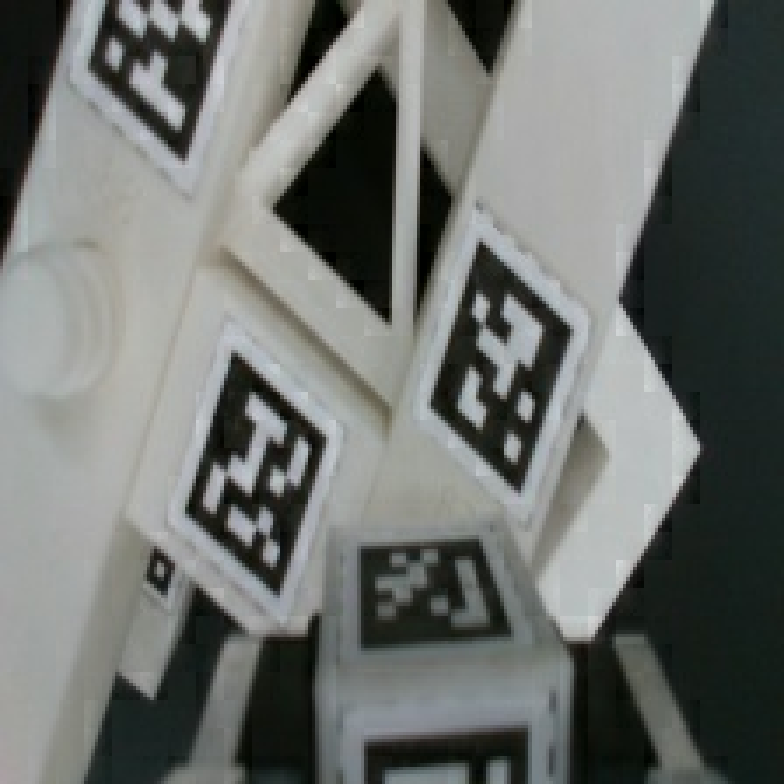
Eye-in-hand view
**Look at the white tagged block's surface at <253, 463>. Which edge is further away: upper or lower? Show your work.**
Normal (right, down, forward): (0.00, 0.15, -0.99)
Result: The lower edge.

